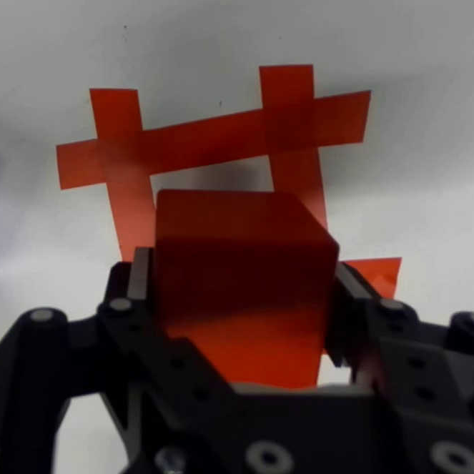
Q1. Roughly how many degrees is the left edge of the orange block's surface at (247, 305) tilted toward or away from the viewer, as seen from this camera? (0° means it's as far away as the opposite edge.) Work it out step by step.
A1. Normal (right, down, forward): (0.16, 0.33, -0.93)
Result: 11° toward the viewer

